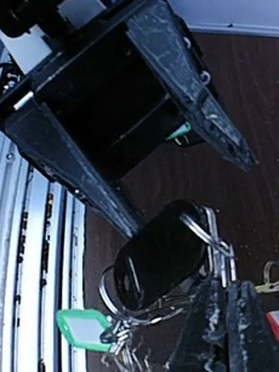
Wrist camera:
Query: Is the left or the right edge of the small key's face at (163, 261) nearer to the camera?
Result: Right.
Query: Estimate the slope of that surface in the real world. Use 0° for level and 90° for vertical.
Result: 51 degrees.
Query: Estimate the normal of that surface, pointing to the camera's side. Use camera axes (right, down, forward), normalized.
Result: [-0.74, -0.15, -0.66]
